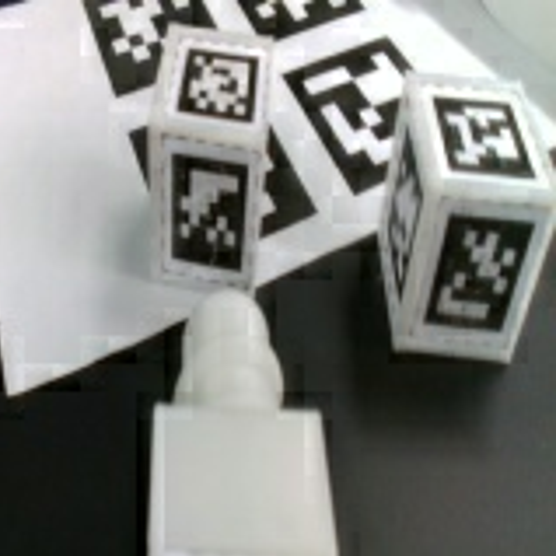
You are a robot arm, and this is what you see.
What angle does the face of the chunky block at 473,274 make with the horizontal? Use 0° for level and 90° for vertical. 88°
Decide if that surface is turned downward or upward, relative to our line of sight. downward
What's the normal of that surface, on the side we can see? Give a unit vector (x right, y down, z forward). x=0.03, y=0.60, z=-0.80
